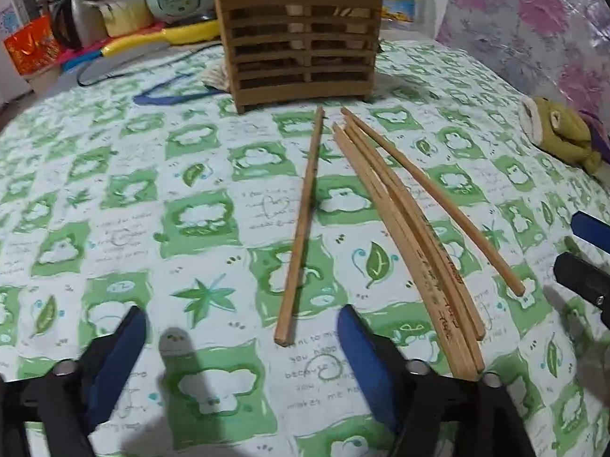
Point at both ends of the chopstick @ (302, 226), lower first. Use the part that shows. (278, 345) and (319, 106)
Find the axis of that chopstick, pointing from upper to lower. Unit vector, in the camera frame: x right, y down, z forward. [-0.12, 0.75, -0.65]
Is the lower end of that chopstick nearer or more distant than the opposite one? Nearer
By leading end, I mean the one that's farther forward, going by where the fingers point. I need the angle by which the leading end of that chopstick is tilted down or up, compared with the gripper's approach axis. Up by 37°
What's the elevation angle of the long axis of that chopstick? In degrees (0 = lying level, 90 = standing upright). 1°
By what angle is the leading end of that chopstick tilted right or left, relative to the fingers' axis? Right by 19°
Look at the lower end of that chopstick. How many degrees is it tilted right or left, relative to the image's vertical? Left by 10°
